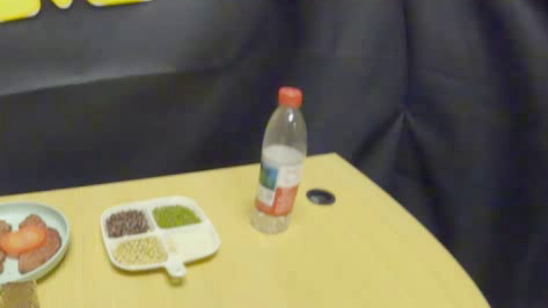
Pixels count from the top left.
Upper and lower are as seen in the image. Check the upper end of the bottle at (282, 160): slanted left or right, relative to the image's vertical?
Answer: Right.
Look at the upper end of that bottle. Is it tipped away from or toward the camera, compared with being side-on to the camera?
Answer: Toward the camera.
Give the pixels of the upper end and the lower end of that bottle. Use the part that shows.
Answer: (289, 87) and (266, 233)
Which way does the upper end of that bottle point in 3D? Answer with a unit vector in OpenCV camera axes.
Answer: (0.14, -0.95, -0.28)
